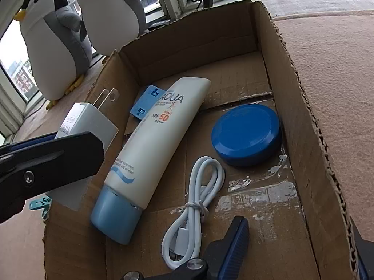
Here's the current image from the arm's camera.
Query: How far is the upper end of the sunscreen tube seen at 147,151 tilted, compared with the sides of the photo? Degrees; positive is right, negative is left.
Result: 31
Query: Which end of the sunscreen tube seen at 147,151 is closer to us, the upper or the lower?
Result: lower
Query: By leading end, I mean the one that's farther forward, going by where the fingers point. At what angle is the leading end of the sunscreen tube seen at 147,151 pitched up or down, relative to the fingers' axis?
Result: 48 degrees up
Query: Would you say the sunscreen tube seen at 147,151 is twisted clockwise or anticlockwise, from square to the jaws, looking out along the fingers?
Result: clockwise
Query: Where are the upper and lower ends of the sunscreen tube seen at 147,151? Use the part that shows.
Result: 201,74 and 105,235
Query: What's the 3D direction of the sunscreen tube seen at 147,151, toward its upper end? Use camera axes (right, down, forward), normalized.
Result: (0.50, -0.80, 0.32)
